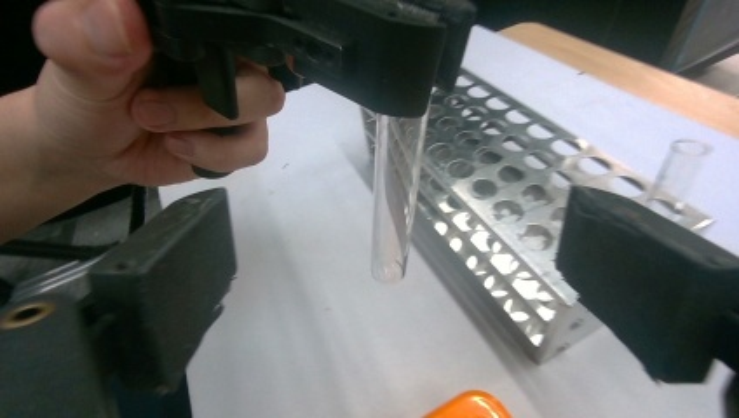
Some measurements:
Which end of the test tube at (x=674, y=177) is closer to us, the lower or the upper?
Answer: upper
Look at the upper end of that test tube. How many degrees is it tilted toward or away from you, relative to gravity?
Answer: 2 degrees toward
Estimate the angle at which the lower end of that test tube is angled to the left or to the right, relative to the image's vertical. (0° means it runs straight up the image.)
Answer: 23 degrees left
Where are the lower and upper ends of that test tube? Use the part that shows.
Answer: (x=659, y=214) and (x=691, y=139)
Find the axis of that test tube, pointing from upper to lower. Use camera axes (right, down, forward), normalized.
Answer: [0.23, 0.70, 0.68]
